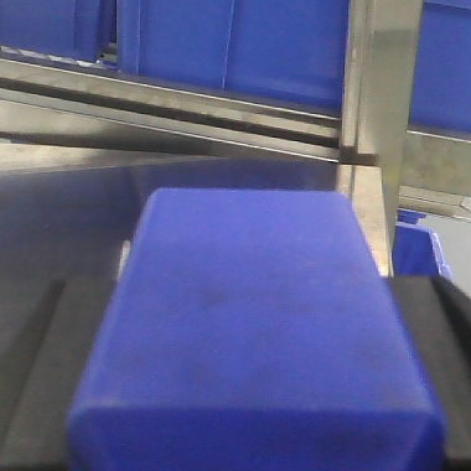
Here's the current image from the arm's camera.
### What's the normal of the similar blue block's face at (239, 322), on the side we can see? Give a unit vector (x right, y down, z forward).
(-0.02, -0.85, -0.52)

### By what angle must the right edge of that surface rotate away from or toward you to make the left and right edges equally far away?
turn it away from me by 2 deg

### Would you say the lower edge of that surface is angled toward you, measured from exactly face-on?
yes

